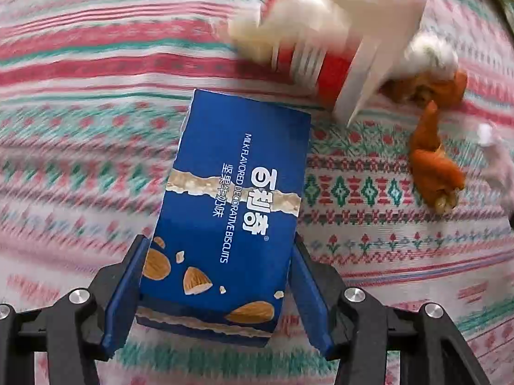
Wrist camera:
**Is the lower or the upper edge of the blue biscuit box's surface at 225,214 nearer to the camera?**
the lower edge

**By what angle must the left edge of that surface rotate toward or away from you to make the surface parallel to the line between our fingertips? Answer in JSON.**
{"turn": "away", "degrees": 1}

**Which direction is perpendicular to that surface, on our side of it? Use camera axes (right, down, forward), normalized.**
x=0.17, y=-0.22, z=-0.96

